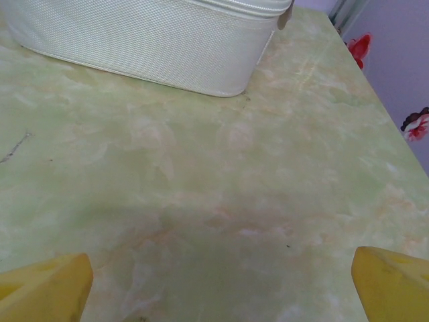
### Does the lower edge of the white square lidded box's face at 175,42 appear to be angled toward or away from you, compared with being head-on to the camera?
Away.

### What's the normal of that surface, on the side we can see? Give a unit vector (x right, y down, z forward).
[-0.04, 0.81, -0.58]

